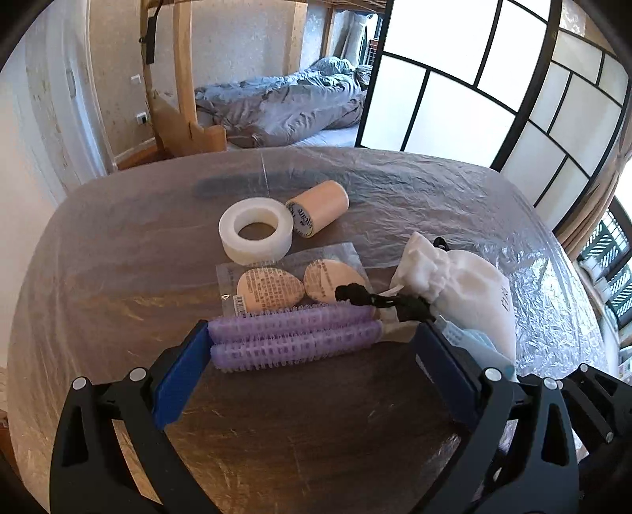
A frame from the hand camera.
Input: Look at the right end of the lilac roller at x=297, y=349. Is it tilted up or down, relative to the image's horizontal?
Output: up
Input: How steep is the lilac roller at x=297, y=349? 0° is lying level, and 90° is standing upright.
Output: 1 degree
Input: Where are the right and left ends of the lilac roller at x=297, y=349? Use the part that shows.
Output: x=383, y=330 and x=211, y=360
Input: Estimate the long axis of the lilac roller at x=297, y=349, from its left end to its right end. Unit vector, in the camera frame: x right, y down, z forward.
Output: x=0.97, y=-0.13, z=0.21
